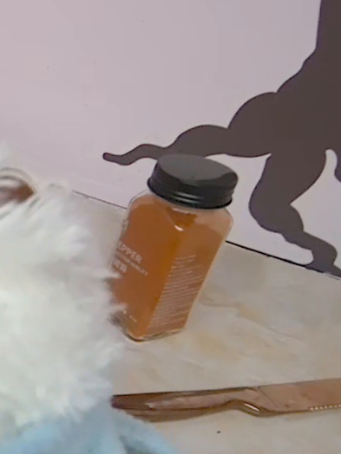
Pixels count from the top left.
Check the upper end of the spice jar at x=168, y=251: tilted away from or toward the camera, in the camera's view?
toward
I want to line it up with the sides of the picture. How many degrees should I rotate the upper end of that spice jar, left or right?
turn it left by 15 deg
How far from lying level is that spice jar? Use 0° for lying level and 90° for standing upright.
83 deg
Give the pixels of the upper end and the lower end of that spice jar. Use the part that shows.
x=194, y=156 and x=144, y=342
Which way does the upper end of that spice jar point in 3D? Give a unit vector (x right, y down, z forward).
(0.20, -0.90, -0.38)
